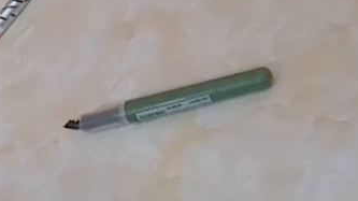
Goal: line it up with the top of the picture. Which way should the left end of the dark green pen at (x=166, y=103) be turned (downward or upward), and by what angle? turn it 14 deg up
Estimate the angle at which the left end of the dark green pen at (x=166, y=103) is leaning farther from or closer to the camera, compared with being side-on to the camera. 26 deg farther
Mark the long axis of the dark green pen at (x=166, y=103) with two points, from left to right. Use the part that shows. (x=65, y=128) and (x=272, y=76)
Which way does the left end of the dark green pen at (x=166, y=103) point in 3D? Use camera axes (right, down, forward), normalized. [-0.88, 0.20, 0.42]
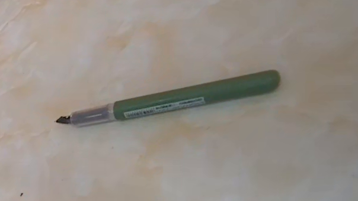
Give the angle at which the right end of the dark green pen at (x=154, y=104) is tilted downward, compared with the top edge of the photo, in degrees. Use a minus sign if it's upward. -11
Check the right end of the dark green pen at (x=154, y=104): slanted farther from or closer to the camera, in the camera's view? closer
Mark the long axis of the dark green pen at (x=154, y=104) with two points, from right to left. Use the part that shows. (x=280, y=79) and (x=57, y=123)
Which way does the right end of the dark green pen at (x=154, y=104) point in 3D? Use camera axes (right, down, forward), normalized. [0.95, -0.11, -0.30]
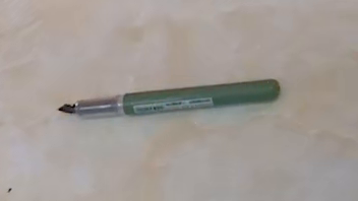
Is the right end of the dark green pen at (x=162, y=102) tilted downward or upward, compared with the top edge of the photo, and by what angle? 6 deg up
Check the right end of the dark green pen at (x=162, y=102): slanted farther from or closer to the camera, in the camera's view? closer
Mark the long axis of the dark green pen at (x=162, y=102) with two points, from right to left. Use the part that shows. (x=280, y=90) and (x=57, y=112)
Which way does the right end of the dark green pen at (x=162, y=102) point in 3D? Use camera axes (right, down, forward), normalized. [0.94, -0.05, -0.33]
